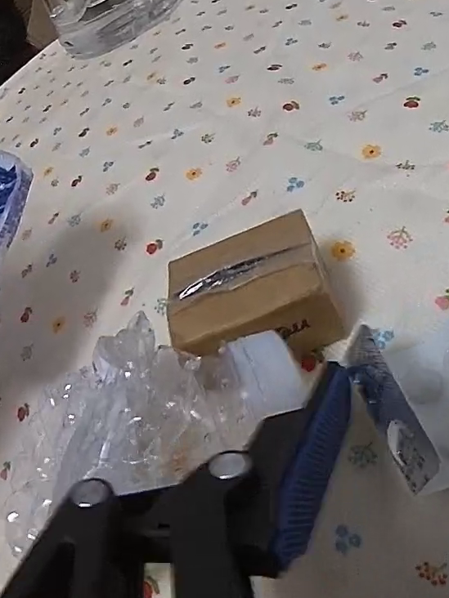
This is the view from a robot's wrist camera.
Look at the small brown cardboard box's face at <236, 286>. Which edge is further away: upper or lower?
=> upper
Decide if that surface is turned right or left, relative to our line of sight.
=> left
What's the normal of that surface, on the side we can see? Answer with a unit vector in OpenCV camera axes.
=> [-0.42, -0.55, -0.72]
